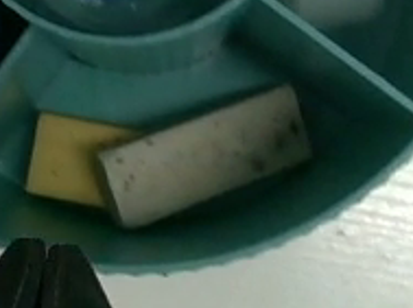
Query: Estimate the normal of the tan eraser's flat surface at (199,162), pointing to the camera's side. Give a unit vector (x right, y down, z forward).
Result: x=0.16, y=-0.07, z=-0.98
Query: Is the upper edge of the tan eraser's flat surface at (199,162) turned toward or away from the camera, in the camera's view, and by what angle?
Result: 4 degrees away
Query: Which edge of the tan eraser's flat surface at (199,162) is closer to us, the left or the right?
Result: Left
